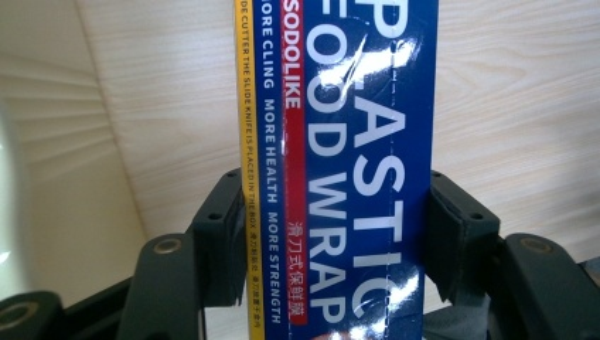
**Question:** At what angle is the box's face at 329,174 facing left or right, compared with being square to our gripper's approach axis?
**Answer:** Right by 4 deg.

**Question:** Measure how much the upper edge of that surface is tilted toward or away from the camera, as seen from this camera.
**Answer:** Toward by 8 deg.

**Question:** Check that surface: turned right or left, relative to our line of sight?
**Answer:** Right.

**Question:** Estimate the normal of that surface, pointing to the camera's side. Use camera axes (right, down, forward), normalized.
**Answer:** (0.07, 0.12, -0.99)

